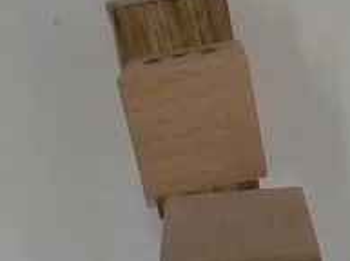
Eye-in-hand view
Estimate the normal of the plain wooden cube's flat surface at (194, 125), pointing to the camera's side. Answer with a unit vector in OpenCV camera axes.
[-0.01, 0.25, -0.97]
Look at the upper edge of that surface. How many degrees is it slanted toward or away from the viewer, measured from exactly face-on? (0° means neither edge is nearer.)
Toward by 14°.
